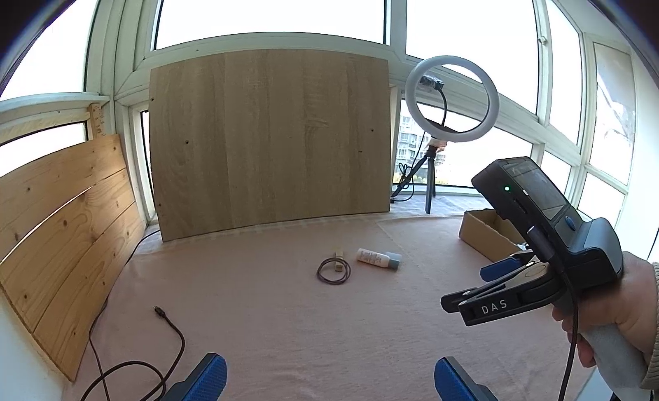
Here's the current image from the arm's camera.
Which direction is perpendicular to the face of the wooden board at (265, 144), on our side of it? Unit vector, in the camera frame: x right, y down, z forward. [0.31, 0.13, -0.94]
